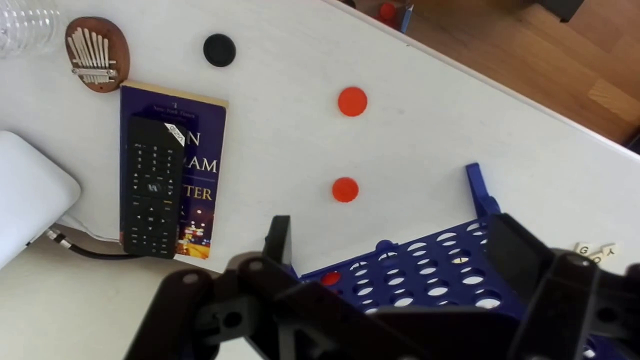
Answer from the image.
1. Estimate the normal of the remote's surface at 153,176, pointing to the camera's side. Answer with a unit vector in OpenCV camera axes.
[0.03, 0.45, -0.89]
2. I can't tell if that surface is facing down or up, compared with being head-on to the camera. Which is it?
down
